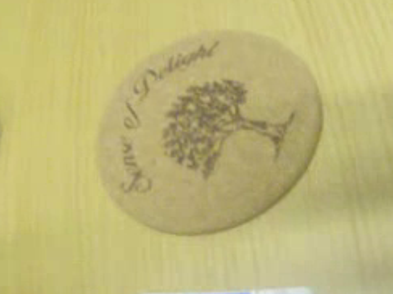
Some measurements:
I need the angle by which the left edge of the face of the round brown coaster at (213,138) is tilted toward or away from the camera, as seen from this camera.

away by 22°

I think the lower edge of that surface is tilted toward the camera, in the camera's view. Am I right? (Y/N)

Y

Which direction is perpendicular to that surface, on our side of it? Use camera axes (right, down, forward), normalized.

x=-0.36, y=-0.43, z=-0.83

